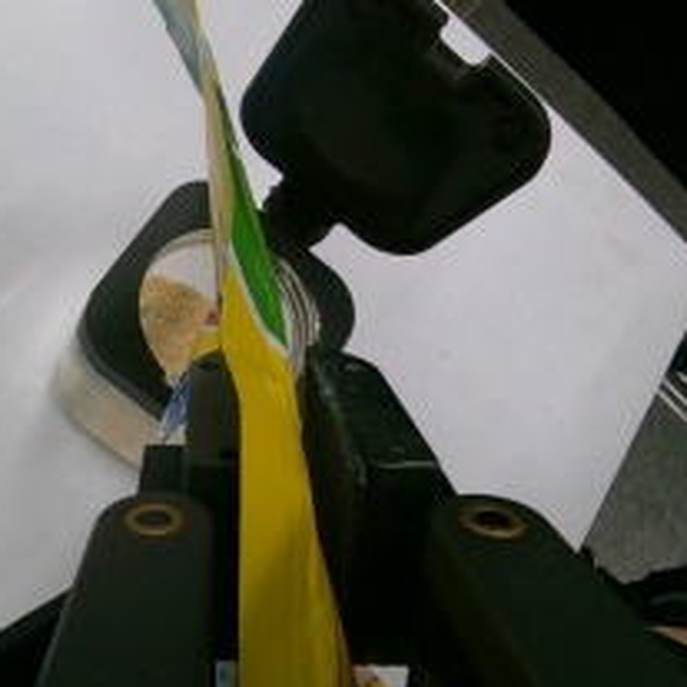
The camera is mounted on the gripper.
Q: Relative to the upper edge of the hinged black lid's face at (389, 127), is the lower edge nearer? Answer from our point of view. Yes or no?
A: no
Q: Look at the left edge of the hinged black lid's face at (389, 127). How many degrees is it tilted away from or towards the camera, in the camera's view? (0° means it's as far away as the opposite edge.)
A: away from the camera by 23°
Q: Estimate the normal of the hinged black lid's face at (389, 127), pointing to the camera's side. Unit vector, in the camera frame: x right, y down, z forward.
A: [-0.39, 0.70, -0.60]
